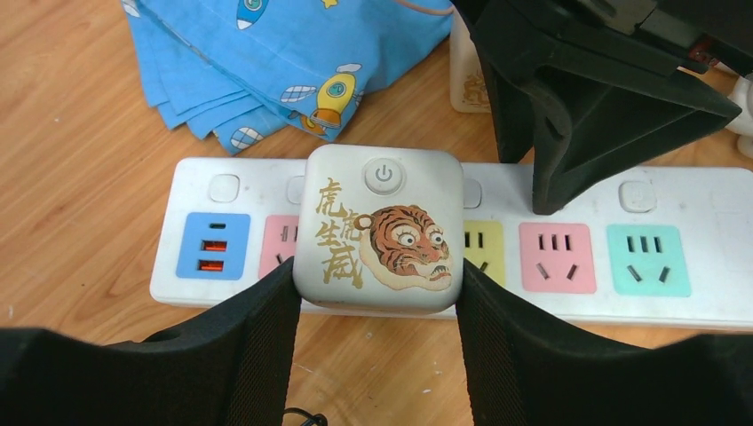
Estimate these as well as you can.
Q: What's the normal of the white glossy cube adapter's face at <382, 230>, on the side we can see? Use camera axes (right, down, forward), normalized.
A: [-0.03, -0.31, -0.95]
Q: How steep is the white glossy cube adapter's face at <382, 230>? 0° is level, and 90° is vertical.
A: 2°
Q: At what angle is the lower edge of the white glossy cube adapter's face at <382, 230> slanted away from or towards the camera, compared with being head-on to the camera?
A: towards the camera by 16°
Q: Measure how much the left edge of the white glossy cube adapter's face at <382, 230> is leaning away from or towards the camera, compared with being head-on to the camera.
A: away from the camera by 1°
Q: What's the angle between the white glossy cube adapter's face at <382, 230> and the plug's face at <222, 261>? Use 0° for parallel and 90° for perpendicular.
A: 3°
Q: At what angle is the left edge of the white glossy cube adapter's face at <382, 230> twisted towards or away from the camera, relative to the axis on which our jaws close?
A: away from the camera by 1°
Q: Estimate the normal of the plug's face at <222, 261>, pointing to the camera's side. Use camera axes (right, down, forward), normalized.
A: [-0.08, -0.28, -0.96]
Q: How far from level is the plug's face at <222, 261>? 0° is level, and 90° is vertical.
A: 2°
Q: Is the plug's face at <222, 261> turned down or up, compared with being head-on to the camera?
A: up
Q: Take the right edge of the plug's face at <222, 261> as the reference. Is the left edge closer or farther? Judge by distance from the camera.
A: farther
